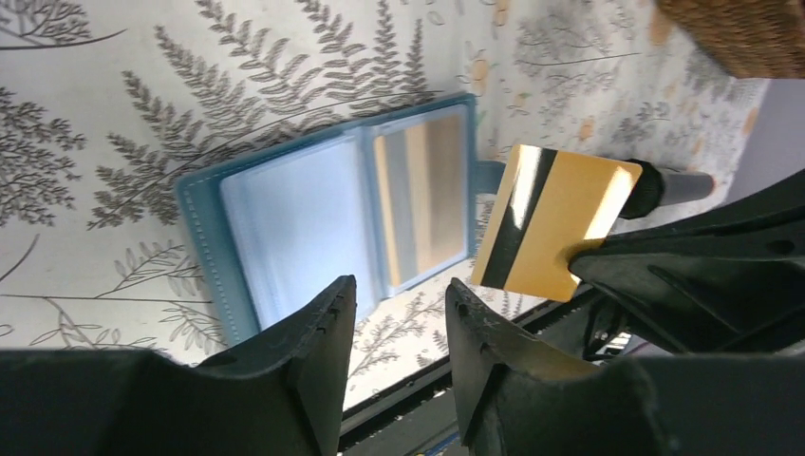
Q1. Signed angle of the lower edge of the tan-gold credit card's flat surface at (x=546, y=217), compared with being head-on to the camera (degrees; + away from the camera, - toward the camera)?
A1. 29

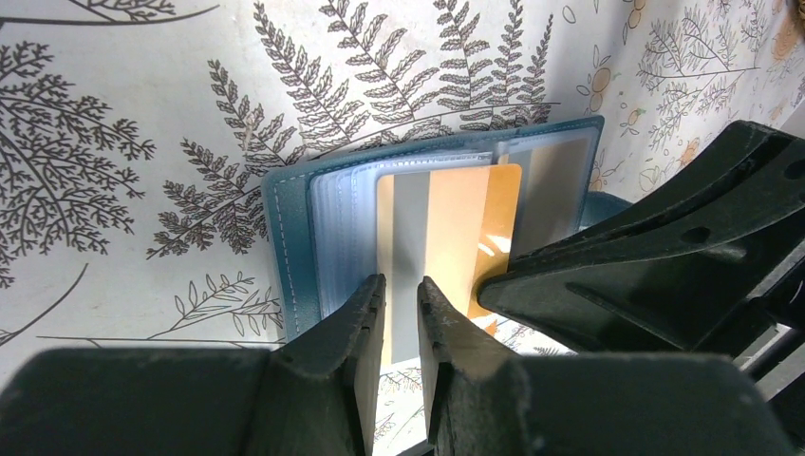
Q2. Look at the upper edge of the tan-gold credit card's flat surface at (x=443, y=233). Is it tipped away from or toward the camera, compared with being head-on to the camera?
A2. toward

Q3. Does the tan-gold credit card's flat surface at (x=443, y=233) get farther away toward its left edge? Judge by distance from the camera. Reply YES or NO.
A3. NO

